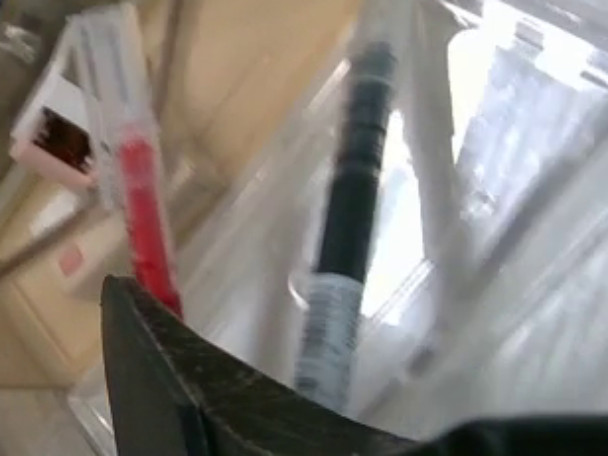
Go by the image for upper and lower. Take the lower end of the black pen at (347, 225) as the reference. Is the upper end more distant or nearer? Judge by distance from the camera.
More distant
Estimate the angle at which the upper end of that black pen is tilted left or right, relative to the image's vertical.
Right by 10 deg
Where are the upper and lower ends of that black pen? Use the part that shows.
(378, 41) and (315, 405)
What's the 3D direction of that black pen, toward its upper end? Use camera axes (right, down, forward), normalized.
x=0.17, y=-0.87, z=0.46
